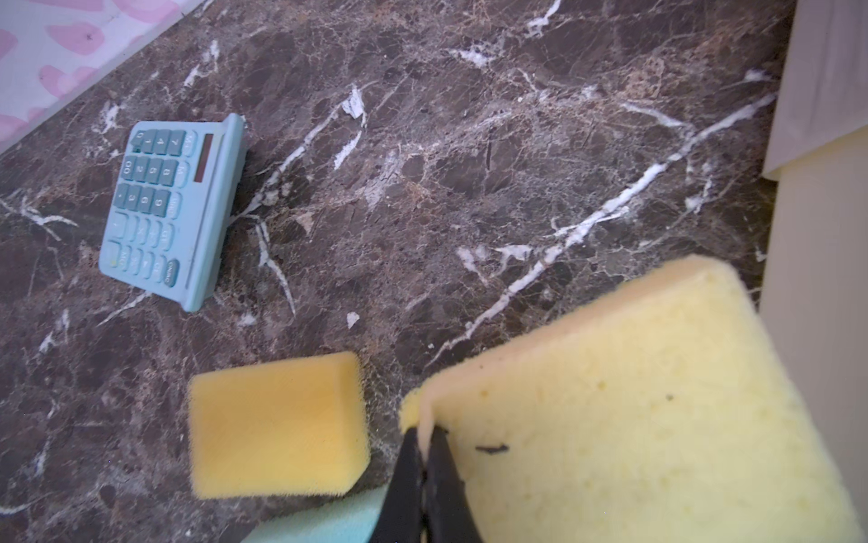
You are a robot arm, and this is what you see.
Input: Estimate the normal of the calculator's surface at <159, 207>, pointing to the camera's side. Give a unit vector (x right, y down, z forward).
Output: x=-0.30, y=-0.12, z=-0.94
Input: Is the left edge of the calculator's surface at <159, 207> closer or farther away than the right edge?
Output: Farther away
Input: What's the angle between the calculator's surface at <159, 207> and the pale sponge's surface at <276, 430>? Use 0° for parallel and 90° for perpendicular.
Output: 8 deg
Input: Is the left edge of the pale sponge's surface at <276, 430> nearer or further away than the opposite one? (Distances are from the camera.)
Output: Further away
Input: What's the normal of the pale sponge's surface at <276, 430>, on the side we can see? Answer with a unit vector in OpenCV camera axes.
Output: x=-0.18, y=-0.09, z=-0.98
